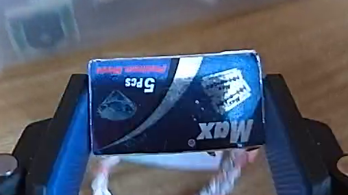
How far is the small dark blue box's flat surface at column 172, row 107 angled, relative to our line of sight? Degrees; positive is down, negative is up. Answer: 2
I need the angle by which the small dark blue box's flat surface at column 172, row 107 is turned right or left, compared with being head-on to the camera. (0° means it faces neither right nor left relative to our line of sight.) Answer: Right by 2 deg.
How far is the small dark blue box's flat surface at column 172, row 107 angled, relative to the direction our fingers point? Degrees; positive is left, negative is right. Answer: -3
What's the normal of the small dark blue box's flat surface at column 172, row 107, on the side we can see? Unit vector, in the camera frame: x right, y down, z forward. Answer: [0.04, 0.01, -1.00]
